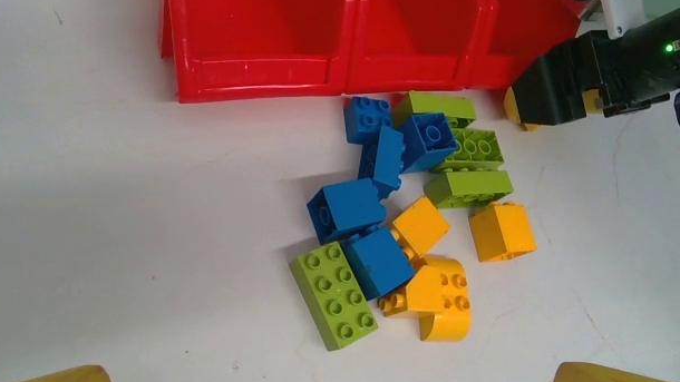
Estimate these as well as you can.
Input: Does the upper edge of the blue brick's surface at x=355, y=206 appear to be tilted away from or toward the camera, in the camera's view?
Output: Away
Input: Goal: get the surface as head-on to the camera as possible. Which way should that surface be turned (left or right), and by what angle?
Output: Turn it left by 27 deg
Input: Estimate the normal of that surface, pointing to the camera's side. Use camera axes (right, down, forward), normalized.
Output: (0.39, -0.41, -0.82)
